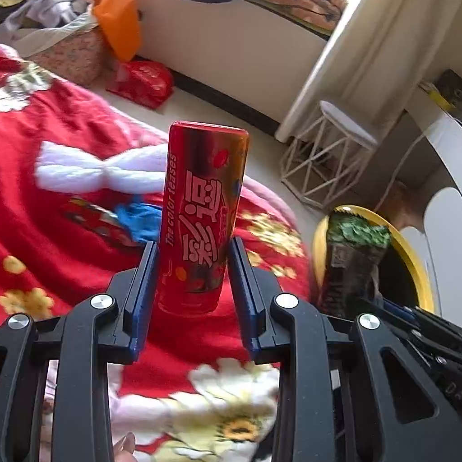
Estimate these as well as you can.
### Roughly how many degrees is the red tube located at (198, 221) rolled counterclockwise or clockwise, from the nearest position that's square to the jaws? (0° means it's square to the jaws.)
7 degrees clockwise.

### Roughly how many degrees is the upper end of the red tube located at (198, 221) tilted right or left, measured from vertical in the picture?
9 degrees right.

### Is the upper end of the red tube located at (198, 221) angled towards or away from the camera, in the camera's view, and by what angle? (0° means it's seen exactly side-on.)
24 degrees towards the camera.

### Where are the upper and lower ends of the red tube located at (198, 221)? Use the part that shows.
(212, 124) and (182, 318)

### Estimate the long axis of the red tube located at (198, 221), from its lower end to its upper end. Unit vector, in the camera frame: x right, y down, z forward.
(0.18, -0.91, -0.37)

